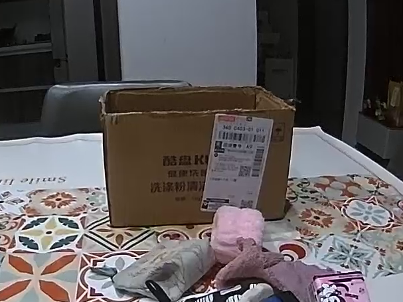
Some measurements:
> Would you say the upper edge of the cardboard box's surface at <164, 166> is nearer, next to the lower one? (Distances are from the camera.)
Yes
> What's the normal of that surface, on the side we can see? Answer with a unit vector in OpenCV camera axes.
(0.17, 0.35, -0.92)
